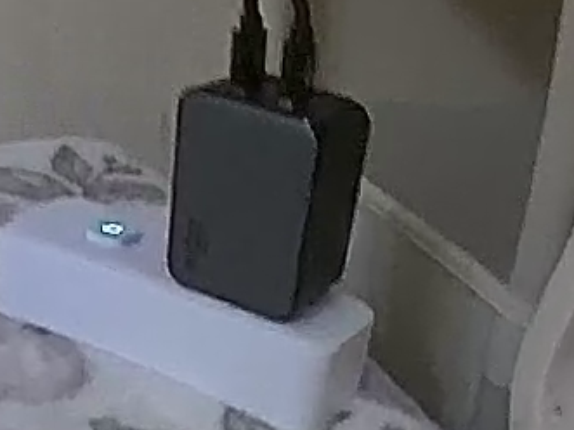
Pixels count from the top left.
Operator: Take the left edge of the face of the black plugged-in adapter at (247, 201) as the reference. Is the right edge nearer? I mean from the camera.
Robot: yes
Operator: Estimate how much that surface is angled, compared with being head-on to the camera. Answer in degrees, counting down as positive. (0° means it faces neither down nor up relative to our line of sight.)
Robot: 21
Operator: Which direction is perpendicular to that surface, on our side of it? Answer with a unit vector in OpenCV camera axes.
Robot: [-0.33, 0.34, -0.88]
